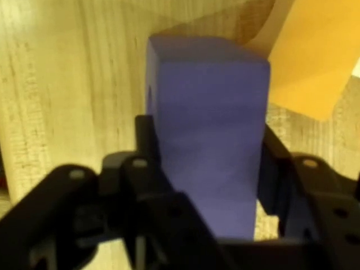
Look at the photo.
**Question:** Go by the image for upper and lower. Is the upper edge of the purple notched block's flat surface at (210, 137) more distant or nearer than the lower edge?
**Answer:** nearer

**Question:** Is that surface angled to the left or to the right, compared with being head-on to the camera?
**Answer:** right

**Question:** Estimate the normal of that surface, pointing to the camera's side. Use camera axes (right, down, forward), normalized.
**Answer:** (0.19, 0.33, -0.93)

